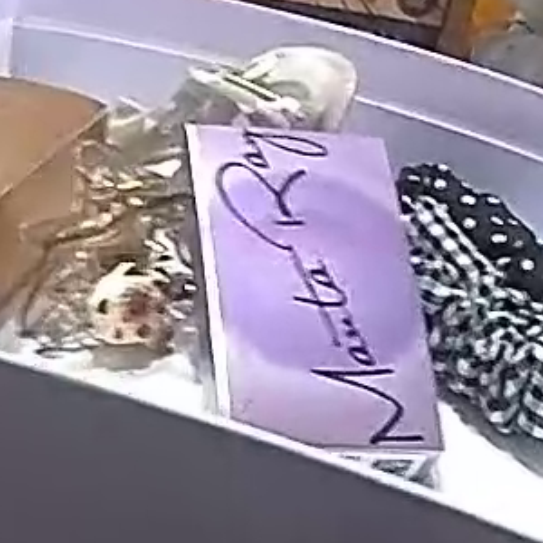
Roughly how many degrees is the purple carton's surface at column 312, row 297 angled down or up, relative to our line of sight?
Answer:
34 degrees up
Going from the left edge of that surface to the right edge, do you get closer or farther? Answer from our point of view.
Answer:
farther
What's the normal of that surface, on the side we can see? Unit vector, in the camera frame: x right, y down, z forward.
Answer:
[0.22, -0.56, -0.80]
